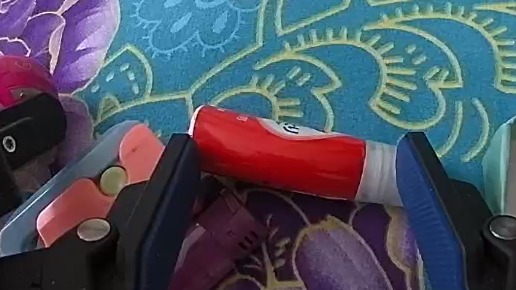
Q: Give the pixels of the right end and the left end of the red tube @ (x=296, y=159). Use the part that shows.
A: (x=406, y=179) and (x=188, y=133)
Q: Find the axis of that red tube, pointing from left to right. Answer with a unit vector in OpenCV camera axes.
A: x=0.96, y=0.22, z=-0.14
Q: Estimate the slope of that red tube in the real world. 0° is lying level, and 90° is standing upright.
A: 9°
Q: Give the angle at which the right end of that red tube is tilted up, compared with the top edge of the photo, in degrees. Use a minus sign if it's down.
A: -12
